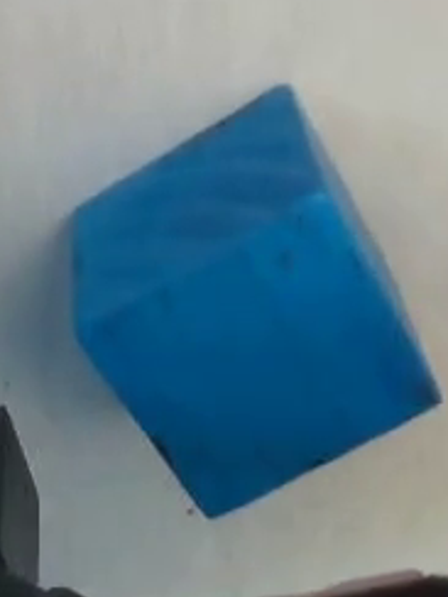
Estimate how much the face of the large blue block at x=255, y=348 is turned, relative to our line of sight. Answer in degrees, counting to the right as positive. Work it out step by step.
Normal (right, down, forward): x=0.07, y=0.48, z=-0.87
Result: 6
